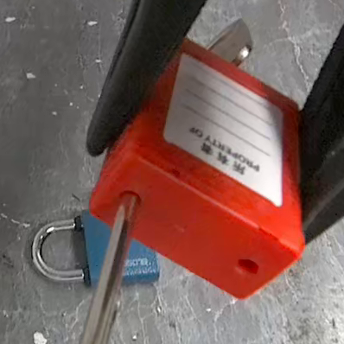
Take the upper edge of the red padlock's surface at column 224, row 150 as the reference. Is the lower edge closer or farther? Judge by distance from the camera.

closer

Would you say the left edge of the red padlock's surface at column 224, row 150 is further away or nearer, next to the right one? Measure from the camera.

nearer

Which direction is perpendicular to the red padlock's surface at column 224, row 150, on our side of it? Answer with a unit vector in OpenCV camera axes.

x=0.51, y=-0.58, z=-0.64

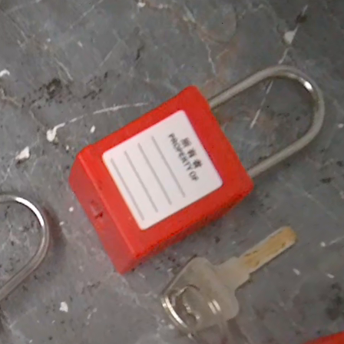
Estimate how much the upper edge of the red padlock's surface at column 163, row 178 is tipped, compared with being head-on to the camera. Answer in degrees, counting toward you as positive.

-24

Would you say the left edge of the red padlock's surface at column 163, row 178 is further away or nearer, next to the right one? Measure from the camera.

nearer

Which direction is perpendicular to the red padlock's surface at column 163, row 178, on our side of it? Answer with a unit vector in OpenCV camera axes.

x=0.30, y=-0.39, z=-0.87

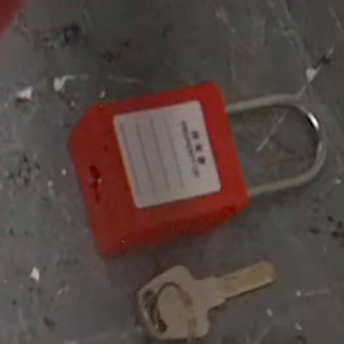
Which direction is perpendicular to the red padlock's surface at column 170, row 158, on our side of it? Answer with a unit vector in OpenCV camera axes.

x=0.42, y=-0.40, z=-0.81

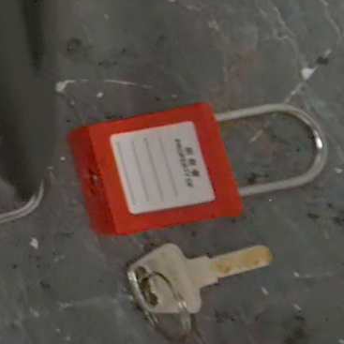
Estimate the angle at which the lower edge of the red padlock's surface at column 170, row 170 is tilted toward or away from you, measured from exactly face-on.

5 degrees toward me

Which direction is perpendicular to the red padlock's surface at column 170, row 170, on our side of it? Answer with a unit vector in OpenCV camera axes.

x=0.47, y=-0.08, z=-0.88

